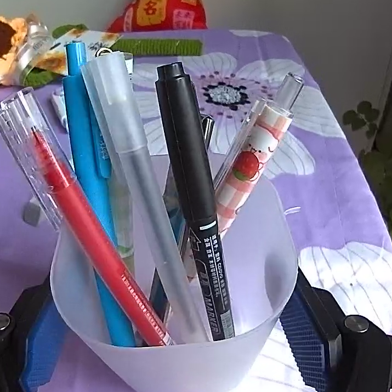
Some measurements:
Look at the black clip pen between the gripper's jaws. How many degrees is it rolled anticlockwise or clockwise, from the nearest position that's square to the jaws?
Anticlockwise by 11°.

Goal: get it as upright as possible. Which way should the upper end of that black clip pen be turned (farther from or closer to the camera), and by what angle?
Turn it closer to the camera by 24°.

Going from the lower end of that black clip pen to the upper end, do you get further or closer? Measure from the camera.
Closer.

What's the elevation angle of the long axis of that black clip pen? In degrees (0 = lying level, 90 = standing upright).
64°.

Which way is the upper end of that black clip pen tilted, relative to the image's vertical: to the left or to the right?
To the left.

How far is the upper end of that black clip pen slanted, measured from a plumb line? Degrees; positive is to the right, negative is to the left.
-11

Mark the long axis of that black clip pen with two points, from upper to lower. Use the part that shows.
(171, 63) and (223, 339)

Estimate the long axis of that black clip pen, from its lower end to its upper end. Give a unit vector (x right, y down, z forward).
(-0.18, -0.91, -0.37)

